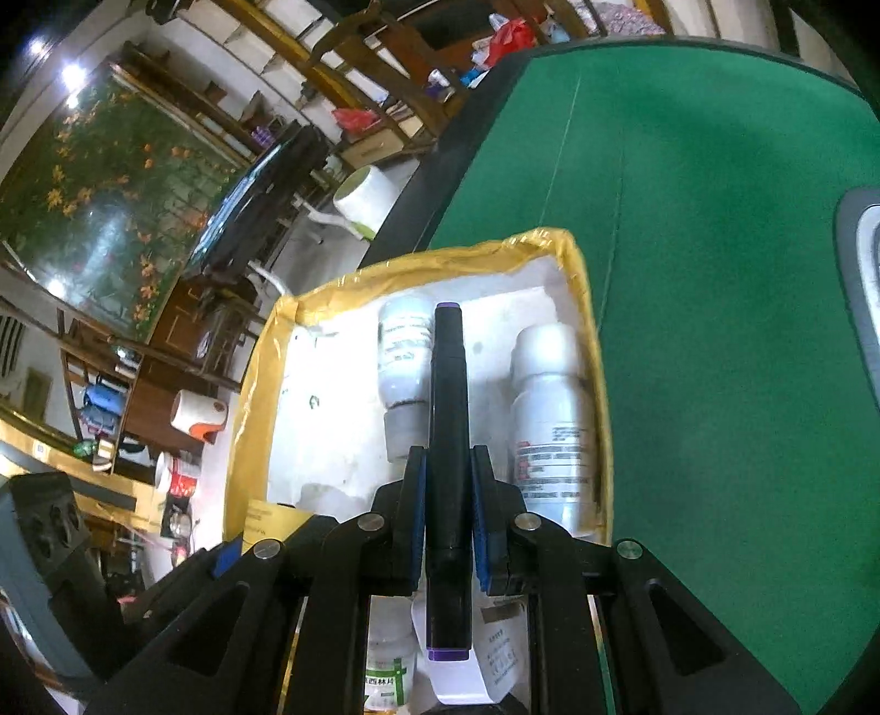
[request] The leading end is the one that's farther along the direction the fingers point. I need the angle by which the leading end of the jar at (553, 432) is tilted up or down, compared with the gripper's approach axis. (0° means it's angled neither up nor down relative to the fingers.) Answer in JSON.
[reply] {"direction": "up", "degrees": 48}
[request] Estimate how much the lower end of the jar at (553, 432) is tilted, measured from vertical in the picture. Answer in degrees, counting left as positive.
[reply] -6
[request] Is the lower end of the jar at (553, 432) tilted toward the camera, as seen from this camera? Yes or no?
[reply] yes
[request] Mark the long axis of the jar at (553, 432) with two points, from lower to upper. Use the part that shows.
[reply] (561, 539) and (538, 325)
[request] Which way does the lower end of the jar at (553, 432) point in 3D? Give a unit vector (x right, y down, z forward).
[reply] [-0.01, 0.86, -0.50]
